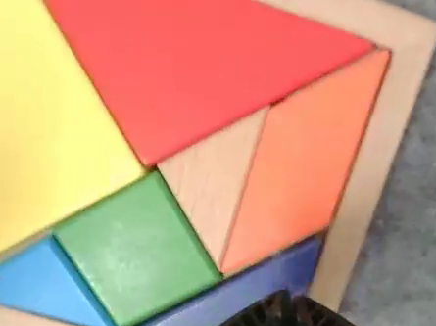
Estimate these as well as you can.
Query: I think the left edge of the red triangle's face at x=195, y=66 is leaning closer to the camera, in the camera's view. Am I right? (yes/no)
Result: No
